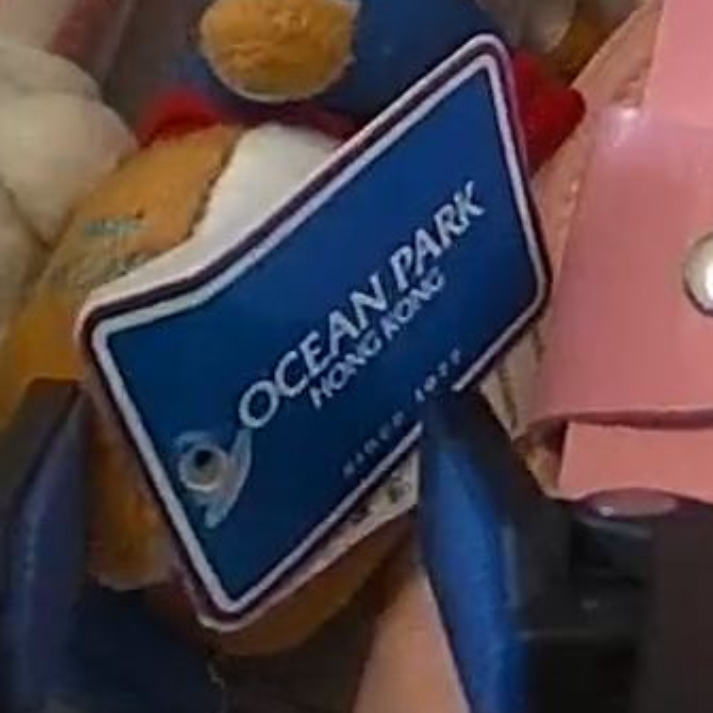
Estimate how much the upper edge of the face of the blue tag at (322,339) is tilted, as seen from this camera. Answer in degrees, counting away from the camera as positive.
-17

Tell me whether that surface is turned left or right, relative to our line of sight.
Right.

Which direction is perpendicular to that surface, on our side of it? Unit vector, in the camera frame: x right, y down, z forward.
x=0.54, y=0.26, z=-0.80

